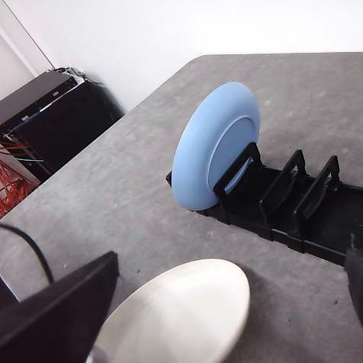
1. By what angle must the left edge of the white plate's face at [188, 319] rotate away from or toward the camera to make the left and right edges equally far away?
Turn it 30° toward the camera
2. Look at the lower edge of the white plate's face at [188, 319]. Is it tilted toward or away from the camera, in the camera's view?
Toward the camera
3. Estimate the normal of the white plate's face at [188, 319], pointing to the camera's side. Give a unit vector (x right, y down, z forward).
[-0.45, -0.70, -0.56]
